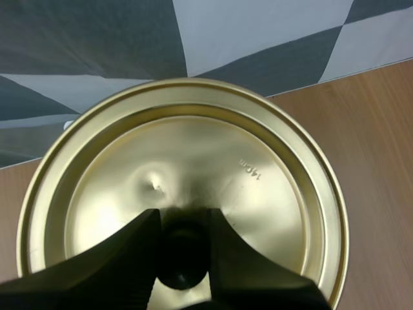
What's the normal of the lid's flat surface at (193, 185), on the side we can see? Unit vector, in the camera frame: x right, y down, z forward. (0.01, -0.11, -0.99)
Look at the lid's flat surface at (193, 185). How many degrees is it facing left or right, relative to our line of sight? 2 degrees left
